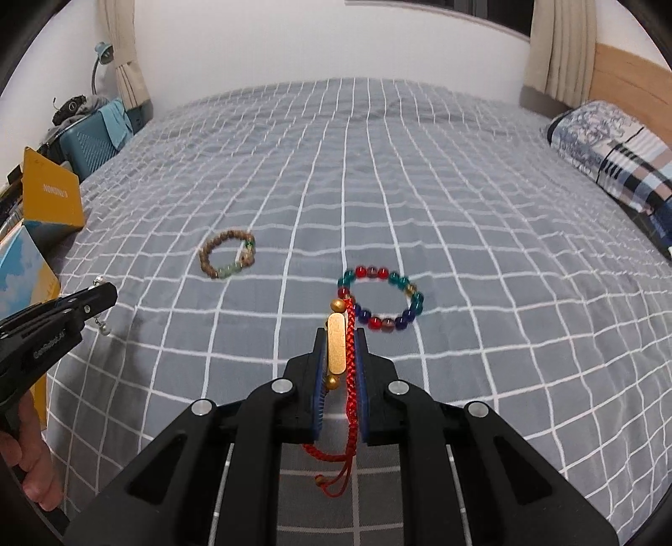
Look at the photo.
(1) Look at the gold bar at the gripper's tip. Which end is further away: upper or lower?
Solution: upper
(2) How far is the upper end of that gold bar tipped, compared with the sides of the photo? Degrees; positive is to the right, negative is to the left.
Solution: -1
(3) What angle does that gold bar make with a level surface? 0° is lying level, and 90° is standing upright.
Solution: 3 deg
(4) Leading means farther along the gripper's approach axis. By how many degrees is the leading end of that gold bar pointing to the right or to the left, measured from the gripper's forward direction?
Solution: left by 1 deg
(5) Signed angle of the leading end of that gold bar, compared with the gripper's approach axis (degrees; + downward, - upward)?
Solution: -35
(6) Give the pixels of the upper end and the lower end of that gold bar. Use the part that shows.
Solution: (336,313) and (336,374)
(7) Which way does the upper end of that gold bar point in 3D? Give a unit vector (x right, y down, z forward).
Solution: x=0.00, y=-0.76, z=0.65
